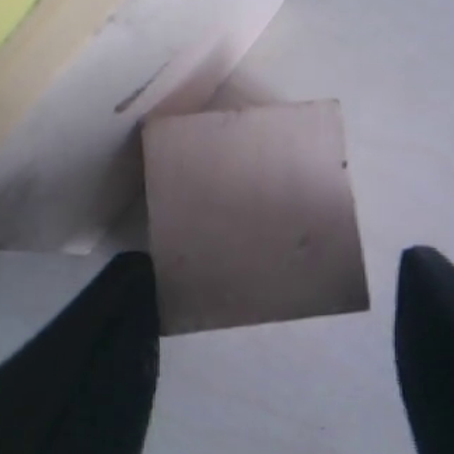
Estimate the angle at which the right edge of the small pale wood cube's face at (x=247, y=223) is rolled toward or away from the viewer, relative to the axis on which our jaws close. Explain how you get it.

Normal (right, down, forward): (-0.07, -0.08, -0.99)
Line between the fingertips: (1.00, 0.02, -0.04)
Result: Toward the viewer by 2°.

